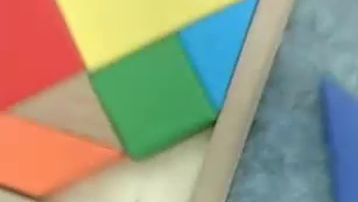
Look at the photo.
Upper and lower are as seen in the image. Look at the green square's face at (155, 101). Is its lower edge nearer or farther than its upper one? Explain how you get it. Normal (right, down, forward): x=-0.36, y=-0.24, z=-0.90
Result: Nearer
